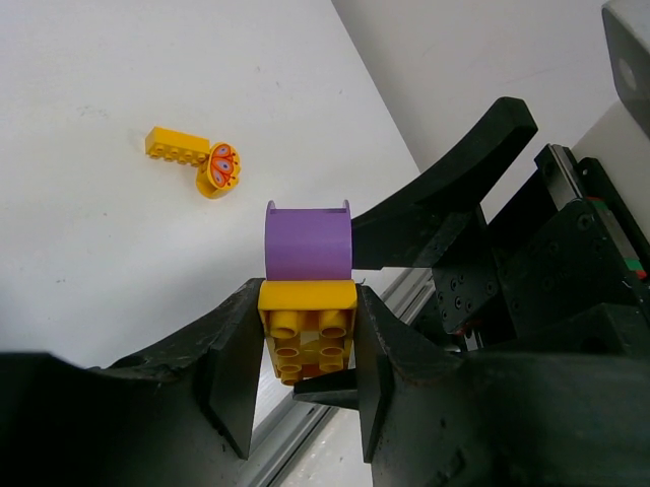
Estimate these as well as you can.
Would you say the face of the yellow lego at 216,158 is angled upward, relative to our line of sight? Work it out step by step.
Normal (right, down, forward): (0.65, -0.27, -0.71)
Result: yep
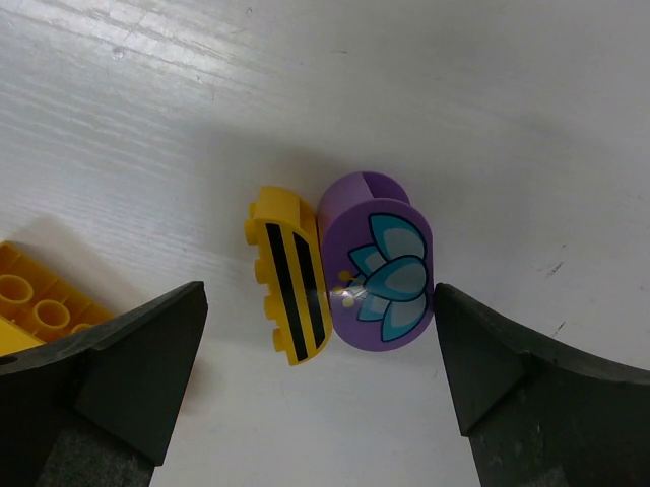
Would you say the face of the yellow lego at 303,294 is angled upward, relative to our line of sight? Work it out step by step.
Normal (right, down, forward): (0.03, 0.42, -0.91)
Result: nope
